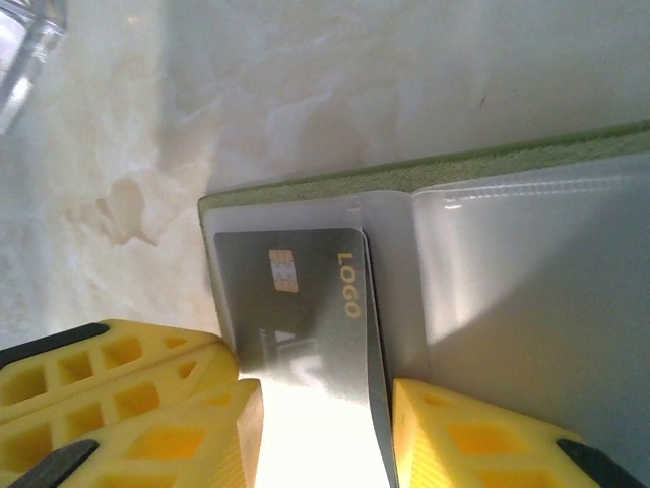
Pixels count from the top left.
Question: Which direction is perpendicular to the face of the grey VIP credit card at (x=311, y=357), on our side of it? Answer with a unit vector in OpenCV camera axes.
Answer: x=-0.60, y=0.22, z=-0.77

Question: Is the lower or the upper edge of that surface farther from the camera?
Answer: The lower edge.

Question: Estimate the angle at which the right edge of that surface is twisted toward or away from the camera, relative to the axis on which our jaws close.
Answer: 37° toward the camera.

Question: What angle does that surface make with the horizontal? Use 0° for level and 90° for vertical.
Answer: 1°.

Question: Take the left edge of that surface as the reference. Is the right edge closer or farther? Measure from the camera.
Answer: Closer.

